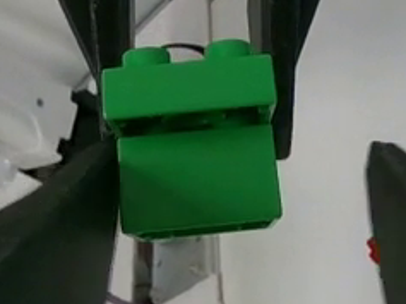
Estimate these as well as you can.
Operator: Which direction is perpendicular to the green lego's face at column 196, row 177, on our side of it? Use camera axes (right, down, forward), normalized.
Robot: (0.00, 0.03, -1.00)
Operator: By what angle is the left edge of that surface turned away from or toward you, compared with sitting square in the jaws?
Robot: 4 degrees toward me
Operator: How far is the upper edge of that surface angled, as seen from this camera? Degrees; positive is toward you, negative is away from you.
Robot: 4
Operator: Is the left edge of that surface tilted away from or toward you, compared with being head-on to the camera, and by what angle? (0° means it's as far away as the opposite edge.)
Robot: 1 degree away from me
